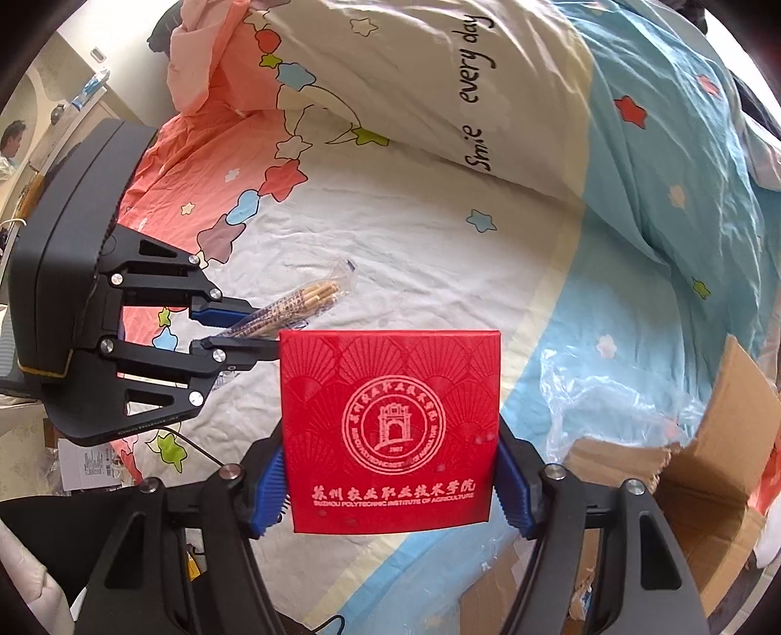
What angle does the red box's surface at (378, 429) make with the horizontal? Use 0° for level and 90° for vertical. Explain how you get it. Normal (right, down, forward): [0.10, -0.11, -0.99]
Up: [-0.14, -0.25, -0.96]
Result: 16 degrees
